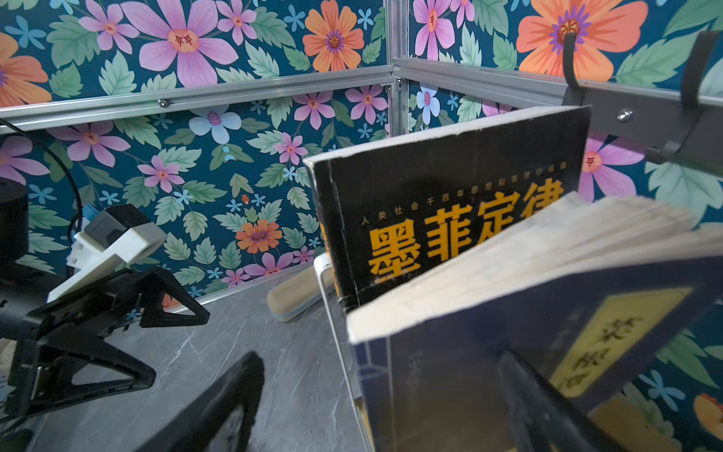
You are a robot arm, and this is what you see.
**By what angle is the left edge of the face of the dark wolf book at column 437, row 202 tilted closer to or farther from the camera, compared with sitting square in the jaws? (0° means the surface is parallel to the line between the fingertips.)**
18 degrees closer

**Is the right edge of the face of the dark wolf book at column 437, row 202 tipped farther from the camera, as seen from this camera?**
yes

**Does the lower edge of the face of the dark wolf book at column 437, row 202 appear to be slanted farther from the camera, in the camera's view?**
yes

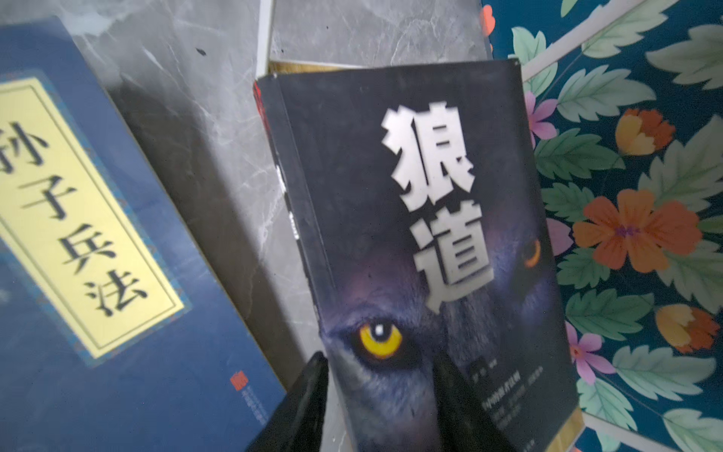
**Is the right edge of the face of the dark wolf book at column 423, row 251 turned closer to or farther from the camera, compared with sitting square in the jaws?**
farther

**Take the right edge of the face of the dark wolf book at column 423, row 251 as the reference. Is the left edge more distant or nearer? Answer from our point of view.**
nearer

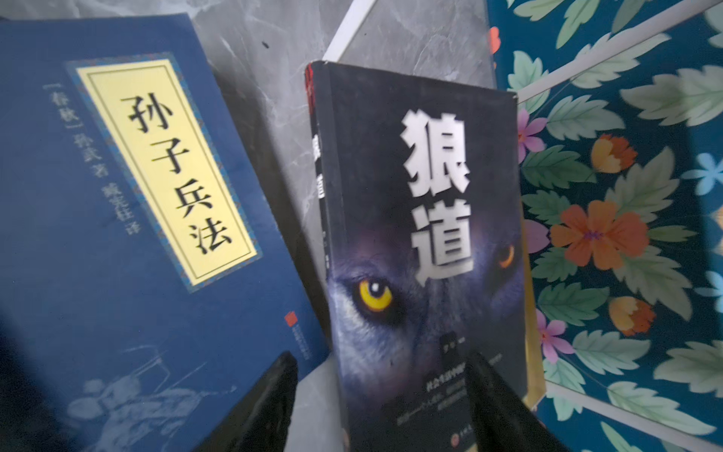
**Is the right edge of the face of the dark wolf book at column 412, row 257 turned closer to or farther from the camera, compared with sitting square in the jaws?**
farther

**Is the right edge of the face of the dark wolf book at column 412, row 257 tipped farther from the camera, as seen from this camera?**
yes

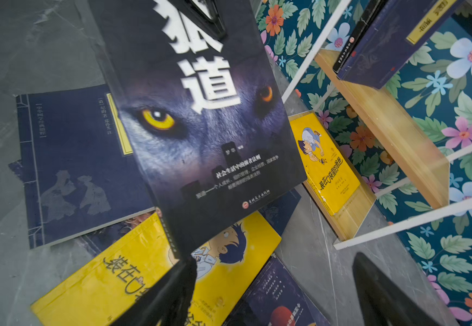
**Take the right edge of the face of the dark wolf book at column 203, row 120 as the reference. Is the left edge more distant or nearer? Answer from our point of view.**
nearer

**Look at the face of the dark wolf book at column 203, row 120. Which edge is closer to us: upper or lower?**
lower

